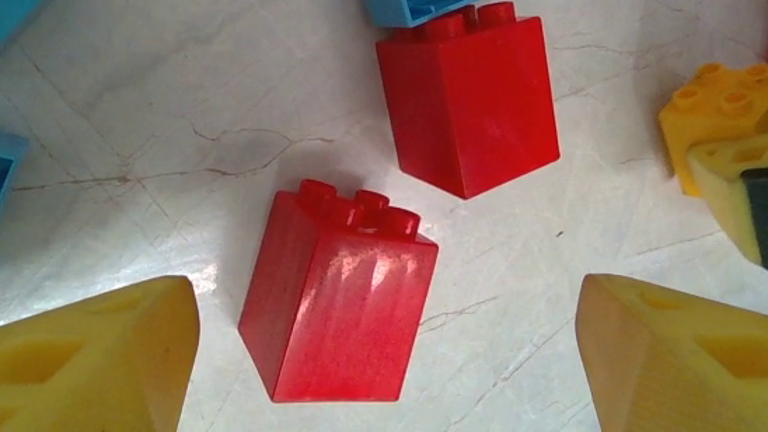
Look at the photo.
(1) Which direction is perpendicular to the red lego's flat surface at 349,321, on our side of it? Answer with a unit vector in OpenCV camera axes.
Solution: x=0.45, y=0.30, z=-0.84
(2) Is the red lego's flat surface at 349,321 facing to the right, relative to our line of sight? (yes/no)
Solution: yes
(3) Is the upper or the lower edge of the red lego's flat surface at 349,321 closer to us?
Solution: upper
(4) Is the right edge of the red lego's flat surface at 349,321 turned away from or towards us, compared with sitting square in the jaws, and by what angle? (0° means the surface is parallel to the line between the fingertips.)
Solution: away by 27°
